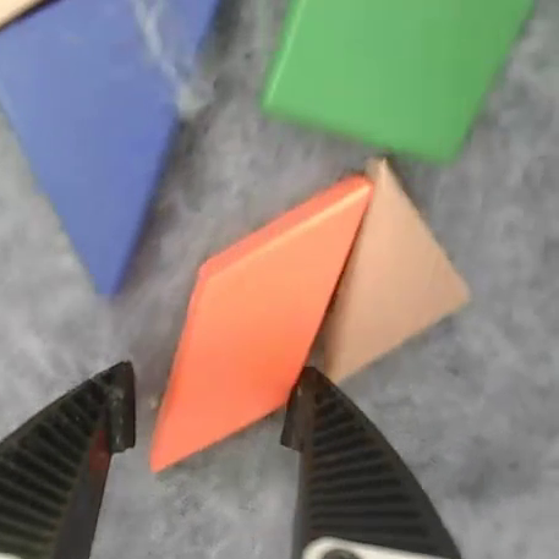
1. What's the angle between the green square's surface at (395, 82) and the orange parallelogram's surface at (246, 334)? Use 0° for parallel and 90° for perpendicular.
1 degree.
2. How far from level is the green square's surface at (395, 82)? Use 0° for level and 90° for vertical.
1 degree.
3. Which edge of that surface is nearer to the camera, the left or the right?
Left.
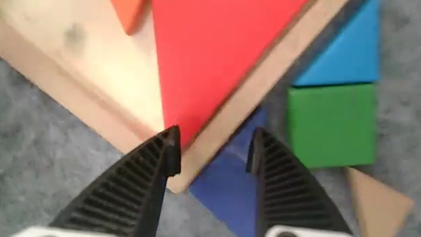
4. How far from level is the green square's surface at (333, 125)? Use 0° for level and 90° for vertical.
2 degrees.
